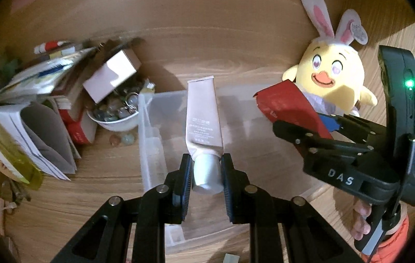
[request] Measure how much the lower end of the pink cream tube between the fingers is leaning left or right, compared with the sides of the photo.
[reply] 5 degrees right
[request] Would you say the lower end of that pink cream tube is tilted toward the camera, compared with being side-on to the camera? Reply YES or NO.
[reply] YES
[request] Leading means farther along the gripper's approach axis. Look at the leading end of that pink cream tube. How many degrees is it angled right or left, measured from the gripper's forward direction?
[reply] 5 degrees left
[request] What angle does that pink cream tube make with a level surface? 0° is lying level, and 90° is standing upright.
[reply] 5 degrees
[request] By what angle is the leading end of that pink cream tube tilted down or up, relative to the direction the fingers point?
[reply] 26 degrees up
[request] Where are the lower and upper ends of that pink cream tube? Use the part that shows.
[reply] <209, 194> and <198, 77>
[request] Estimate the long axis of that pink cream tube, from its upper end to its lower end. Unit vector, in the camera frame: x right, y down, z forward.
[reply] (0.08, 0.72, -0.69)
